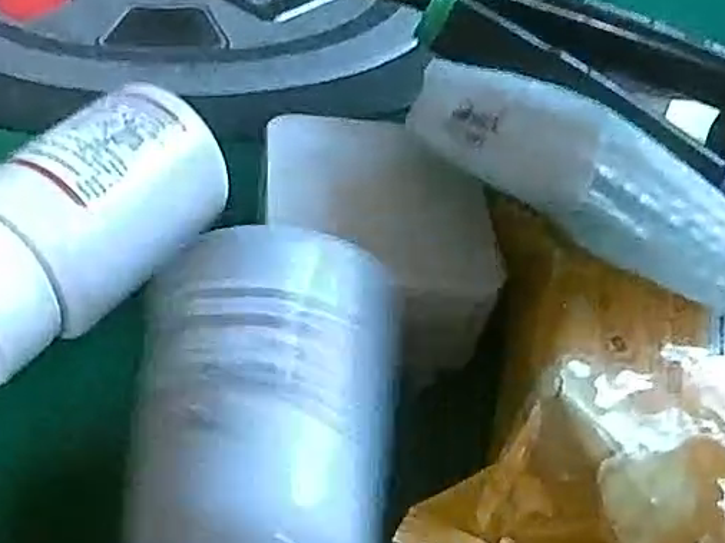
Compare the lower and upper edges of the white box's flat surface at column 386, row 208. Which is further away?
Upper
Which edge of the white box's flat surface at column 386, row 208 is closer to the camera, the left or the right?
Left
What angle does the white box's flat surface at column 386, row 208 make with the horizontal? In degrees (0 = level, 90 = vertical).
3 degrees
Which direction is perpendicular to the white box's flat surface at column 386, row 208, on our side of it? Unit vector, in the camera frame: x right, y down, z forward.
x=0.12, y=-0.68, z=-0.73
